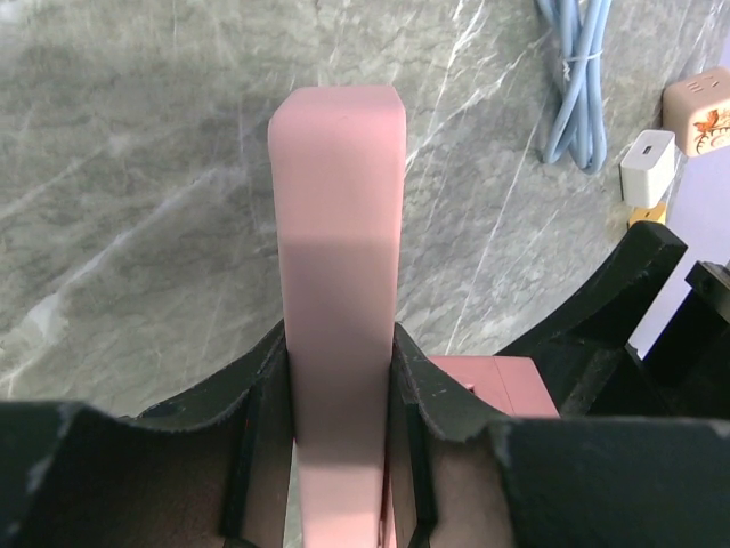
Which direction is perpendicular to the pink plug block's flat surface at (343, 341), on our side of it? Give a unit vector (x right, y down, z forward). (0.01, 0.50, -0.87)
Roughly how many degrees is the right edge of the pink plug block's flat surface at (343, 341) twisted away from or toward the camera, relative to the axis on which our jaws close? 1 deg away from the camera
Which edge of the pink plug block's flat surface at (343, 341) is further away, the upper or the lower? the lower edge
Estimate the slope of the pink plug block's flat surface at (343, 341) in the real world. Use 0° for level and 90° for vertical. 40 deg
